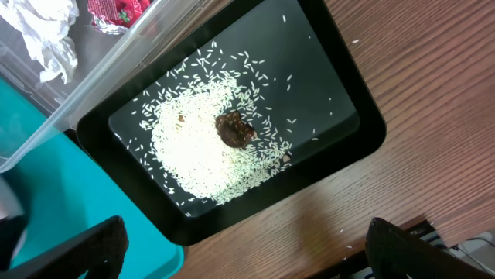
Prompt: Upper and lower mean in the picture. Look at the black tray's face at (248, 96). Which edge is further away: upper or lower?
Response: lower

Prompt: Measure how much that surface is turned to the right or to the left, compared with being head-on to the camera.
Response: 3° left

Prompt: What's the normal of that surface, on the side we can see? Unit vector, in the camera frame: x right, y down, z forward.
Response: (-0.05, 0.36, -0.93)

